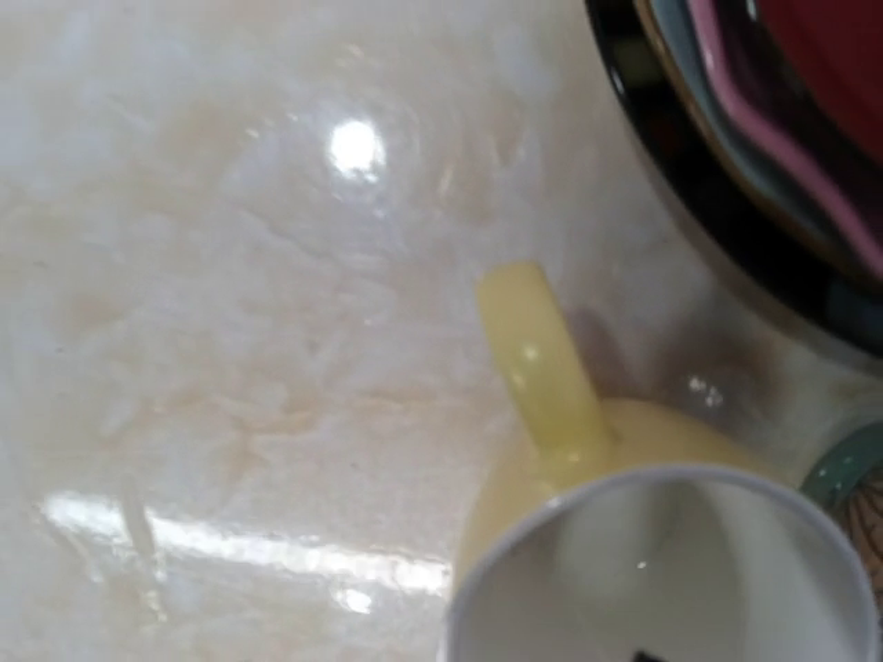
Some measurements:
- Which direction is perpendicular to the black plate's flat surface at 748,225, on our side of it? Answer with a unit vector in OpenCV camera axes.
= x=-0.17, y=0.17, z=-0.97
